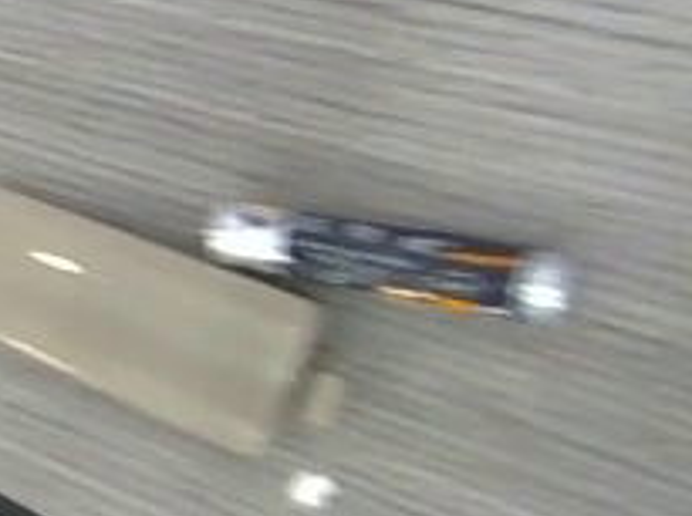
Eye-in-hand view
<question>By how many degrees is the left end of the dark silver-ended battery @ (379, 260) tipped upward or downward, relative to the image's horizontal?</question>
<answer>11° up</answer>
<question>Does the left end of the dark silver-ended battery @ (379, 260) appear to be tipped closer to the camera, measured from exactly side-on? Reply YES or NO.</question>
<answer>NO</answer>
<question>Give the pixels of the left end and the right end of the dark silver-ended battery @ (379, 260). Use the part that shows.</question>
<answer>(205, 227) and (573, 296)</answer>
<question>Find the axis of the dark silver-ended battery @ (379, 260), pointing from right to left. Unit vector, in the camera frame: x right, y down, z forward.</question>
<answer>(-0.96, -0.20, 0.19)</answer>
